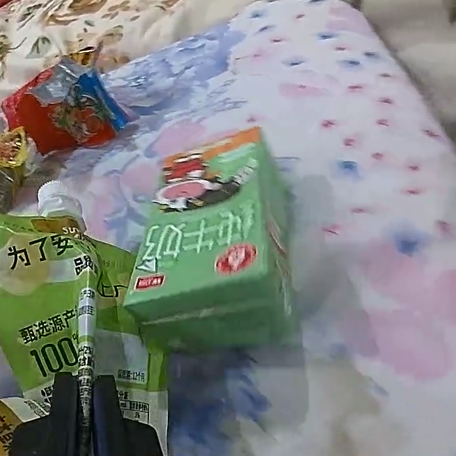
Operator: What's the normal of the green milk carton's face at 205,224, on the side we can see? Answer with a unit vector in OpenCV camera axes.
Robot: [-0.32, -0.71, -0.63]
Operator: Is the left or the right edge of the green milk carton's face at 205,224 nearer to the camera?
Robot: Right
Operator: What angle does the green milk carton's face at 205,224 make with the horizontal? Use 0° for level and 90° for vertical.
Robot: 7 degrees
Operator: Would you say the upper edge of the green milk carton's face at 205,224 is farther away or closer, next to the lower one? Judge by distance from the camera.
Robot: Farther away
